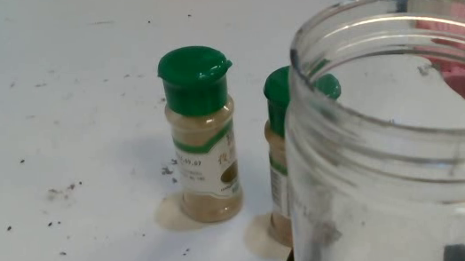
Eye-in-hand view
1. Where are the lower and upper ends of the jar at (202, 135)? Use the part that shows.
(213, 221) and (191, 46)
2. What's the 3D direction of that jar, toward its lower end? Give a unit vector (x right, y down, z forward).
x=0.07, y=0.83, z=0.55
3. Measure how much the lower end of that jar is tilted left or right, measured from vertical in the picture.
7° right
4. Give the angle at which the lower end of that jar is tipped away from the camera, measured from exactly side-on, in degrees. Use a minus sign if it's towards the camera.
35
